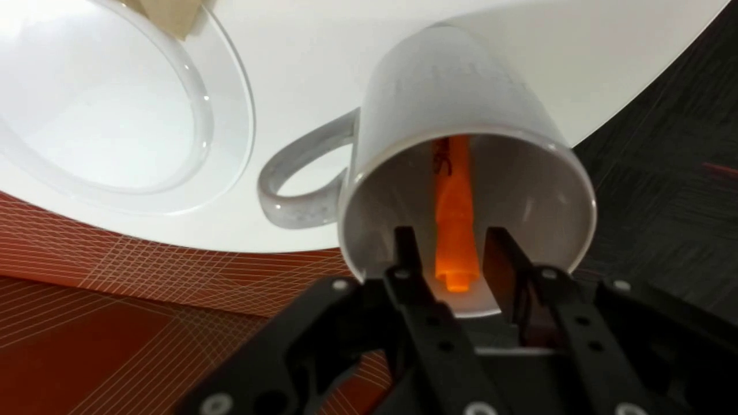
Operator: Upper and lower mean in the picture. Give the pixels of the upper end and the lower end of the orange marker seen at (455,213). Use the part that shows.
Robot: (453,136) and (457,292)
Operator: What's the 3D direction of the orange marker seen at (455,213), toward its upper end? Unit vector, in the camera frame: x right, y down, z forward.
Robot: x=0.05, y=-0.93, z=0.36
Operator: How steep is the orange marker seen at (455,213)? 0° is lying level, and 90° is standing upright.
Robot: 61 degrees
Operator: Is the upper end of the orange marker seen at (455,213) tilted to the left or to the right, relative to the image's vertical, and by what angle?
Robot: left by 2 degrees
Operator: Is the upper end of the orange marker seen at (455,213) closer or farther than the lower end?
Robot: farther
